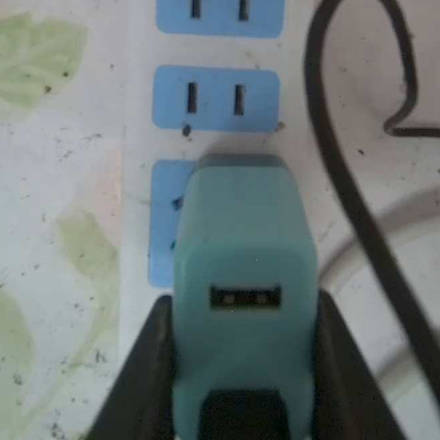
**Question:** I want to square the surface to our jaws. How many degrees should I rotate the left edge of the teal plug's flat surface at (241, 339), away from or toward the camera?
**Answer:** Turn it 1 deg away from the camera.

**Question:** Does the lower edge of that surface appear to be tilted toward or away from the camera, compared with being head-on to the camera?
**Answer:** Away.

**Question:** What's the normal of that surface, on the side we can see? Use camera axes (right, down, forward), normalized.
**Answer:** [-0.02, 0.35, -0.94]

